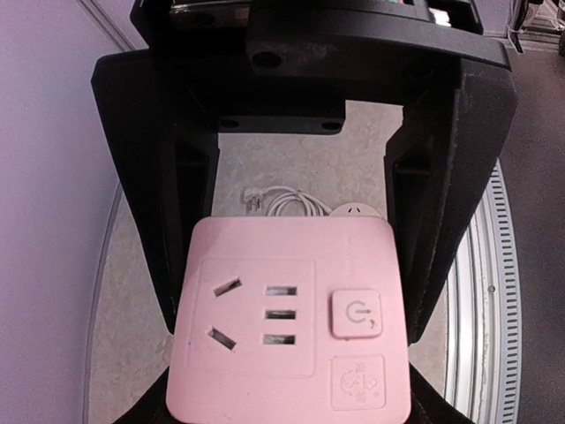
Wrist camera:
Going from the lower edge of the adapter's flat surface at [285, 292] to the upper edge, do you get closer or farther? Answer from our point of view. farther
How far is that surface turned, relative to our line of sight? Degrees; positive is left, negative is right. 3
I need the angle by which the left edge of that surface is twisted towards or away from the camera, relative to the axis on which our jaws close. 3 deg away
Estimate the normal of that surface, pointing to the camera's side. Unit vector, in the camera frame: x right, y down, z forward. [-0.06, -0.53, -0.84]
